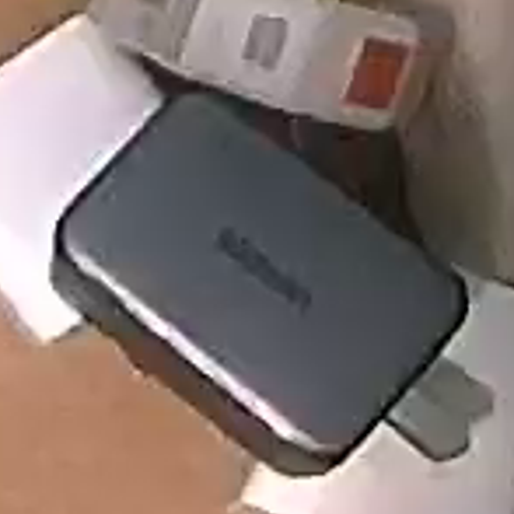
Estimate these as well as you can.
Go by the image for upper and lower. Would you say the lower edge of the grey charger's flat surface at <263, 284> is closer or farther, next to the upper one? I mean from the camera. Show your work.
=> Normal (right, down, forward): x=0.08, y=-0.18, z=-0.98
Result: Closer.
